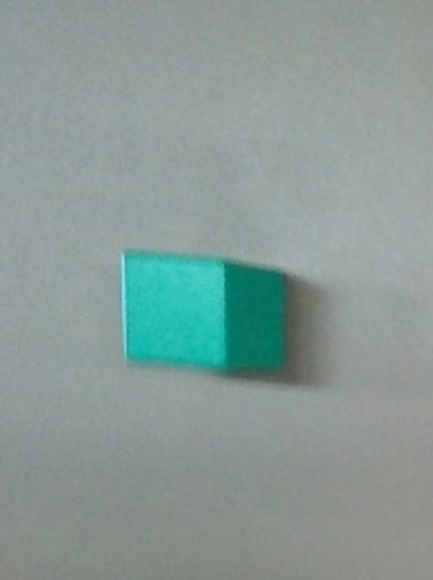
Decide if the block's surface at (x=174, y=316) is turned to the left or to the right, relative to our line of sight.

Left

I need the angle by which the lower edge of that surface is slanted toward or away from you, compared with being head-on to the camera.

5 degrees toward

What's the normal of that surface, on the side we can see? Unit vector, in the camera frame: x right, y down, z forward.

x=-0.50, y=-0.10, z=-0.86

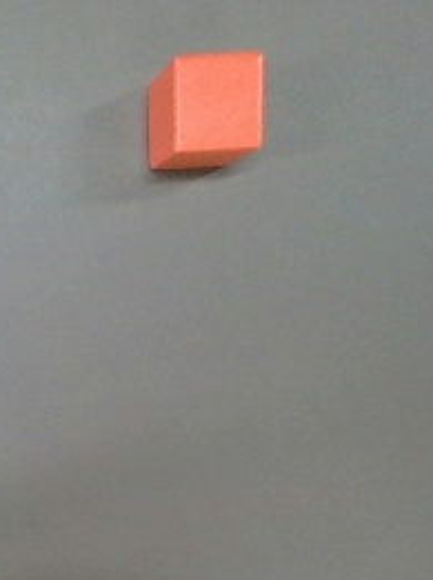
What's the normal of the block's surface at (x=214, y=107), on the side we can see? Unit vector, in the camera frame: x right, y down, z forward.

x=0.37, y=-0.04, z=-0.93

